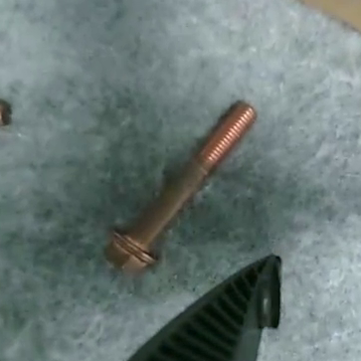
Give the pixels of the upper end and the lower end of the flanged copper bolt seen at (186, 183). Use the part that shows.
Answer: (251, 106) and (115, 266)
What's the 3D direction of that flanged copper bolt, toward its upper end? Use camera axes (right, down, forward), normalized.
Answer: (0.63, -0.77, 0.07)
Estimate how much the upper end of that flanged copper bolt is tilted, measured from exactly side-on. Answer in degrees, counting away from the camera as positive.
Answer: 4
